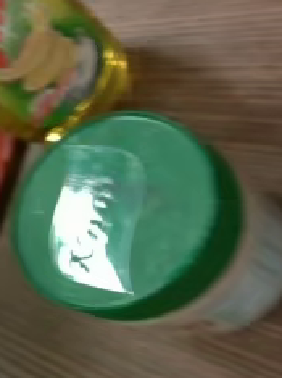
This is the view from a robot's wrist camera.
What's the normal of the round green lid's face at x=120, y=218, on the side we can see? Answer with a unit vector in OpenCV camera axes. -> [-0.35, -0.28, -0.89]
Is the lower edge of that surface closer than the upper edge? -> Yes.
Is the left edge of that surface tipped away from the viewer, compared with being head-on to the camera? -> Yes.
